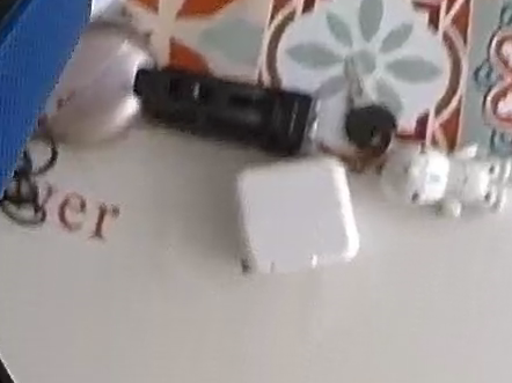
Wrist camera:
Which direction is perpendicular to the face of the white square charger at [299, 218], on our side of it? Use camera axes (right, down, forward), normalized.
[-0.06, -0.06, -1.00]
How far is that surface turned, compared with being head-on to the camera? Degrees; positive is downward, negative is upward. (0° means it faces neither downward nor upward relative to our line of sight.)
-1
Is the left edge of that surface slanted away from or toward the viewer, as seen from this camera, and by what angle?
0°.
